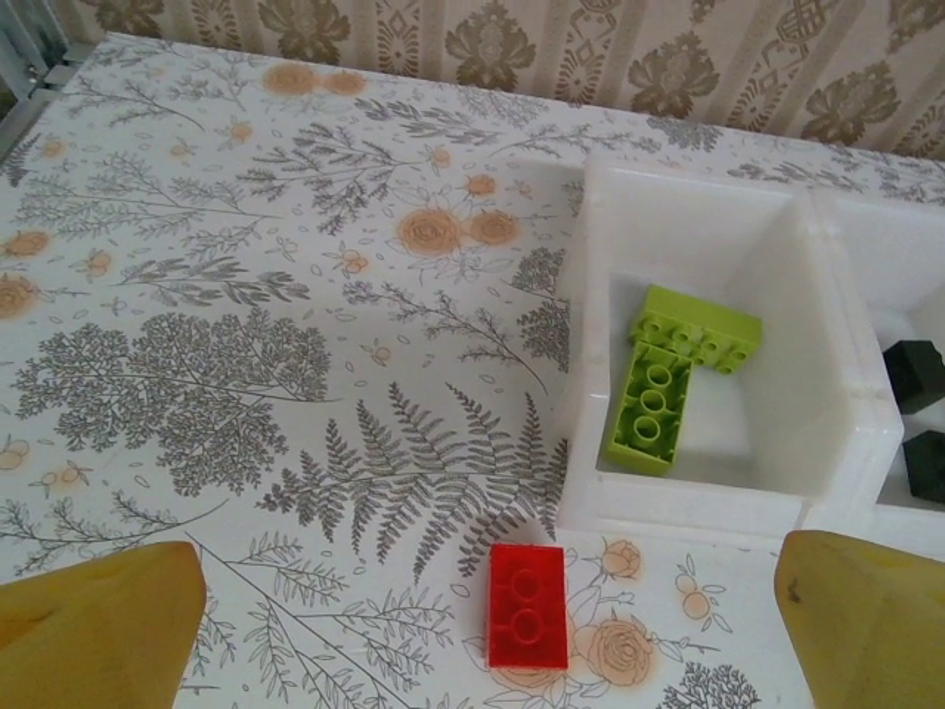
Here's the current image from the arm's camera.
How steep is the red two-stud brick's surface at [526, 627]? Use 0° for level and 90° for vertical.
7°
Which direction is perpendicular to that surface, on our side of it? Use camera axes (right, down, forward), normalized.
[-0.04, -0.50, -0.86]
